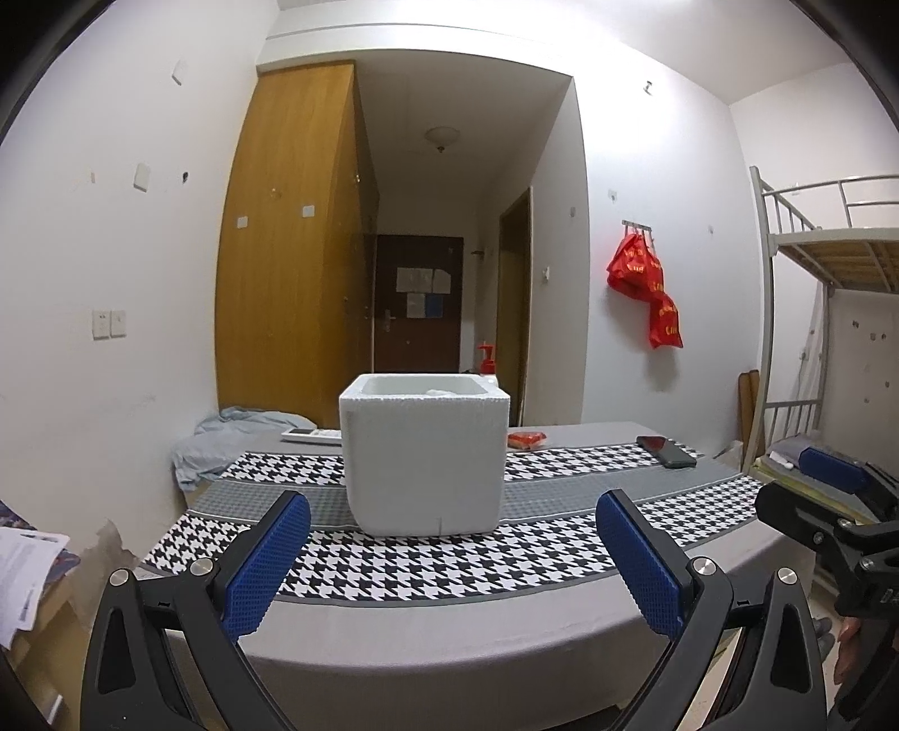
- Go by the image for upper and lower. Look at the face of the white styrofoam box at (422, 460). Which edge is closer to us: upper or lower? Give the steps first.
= Normal (right, down, forward): [0.13, 0.11, -0.99]
Result: upper
